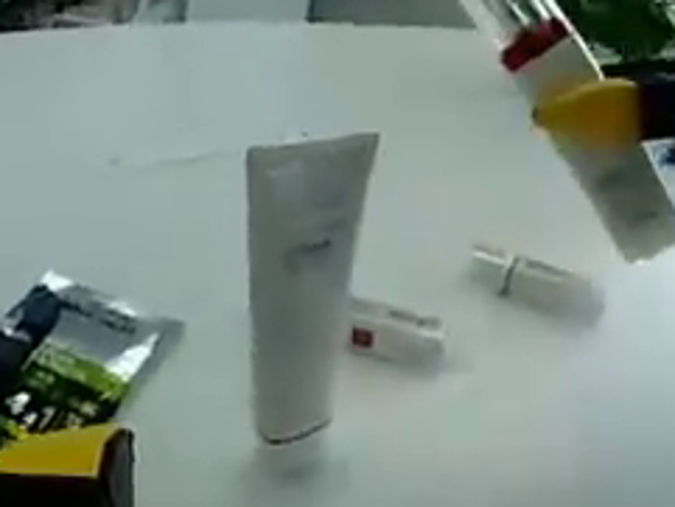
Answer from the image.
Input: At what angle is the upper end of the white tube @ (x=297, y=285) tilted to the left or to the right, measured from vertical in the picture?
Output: To the right by 5°.
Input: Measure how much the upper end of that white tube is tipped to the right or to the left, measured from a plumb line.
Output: 0°.
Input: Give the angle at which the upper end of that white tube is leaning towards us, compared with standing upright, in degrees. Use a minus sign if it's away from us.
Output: -3
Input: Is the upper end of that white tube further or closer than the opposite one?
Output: Closer.
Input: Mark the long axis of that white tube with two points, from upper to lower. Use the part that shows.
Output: (x=316, y=124) and (x=286, y=446)
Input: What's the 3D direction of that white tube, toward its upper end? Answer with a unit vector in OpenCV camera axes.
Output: [0.12, -0.86, -0.50]
